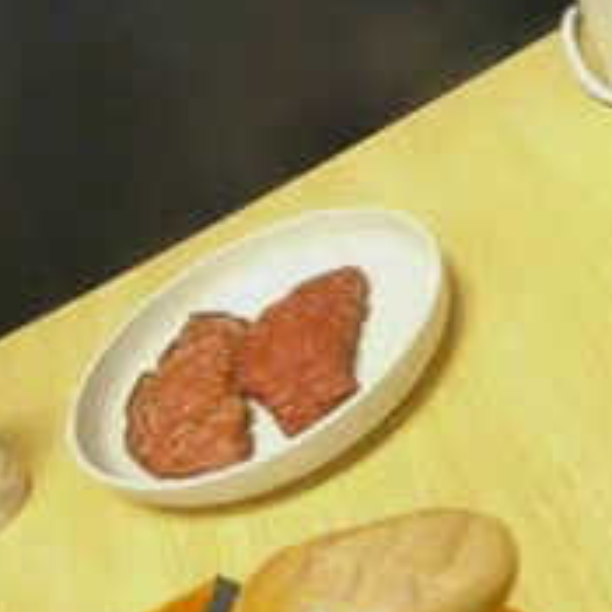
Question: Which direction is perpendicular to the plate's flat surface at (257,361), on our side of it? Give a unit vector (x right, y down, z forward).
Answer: x=-0.46, y=-0.71, z=-0.53

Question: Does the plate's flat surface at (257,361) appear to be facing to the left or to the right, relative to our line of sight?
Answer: left

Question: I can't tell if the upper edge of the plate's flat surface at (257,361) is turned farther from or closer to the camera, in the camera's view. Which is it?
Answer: farther

